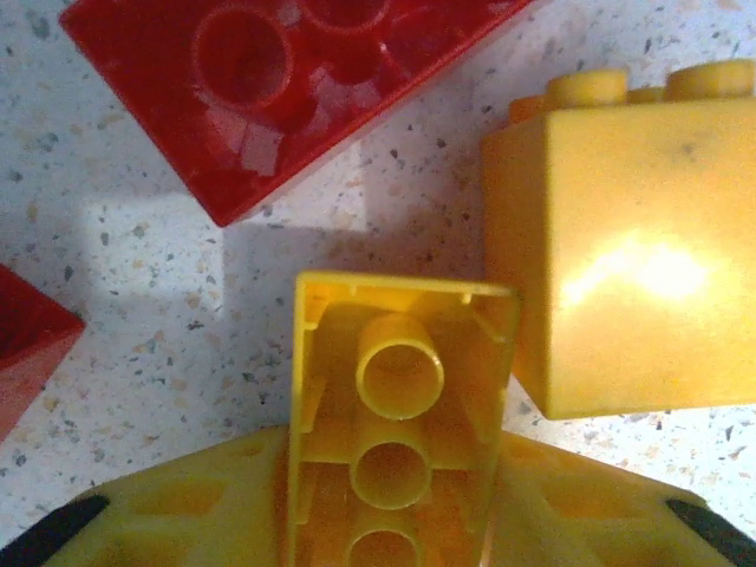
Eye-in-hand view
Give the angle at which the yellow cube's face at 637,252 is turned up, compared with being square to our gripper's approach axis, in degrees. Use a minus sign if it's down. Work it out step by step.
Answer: Normal (right, down, forward): (0.00, 0.20, -0.98)
Fingers: (0.02, -0.46, 0.89)
Result: 16
